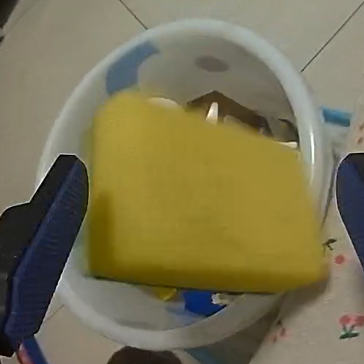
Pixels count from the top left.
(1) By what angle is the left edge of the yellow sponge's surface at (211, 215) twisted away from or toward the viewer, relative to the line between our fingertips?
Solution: Toward by 35 deg
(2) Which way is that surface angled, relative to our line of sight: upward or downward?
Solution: Up
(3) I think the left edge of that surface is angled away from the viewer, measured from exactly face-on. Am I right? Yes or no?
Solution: No
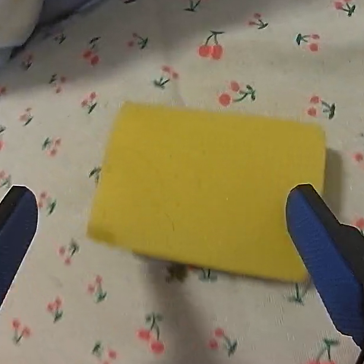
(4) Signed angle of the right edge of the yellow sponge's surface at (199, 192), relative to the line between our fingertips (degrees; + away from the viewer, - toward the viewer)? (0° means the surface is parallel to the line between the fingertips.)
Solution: -17
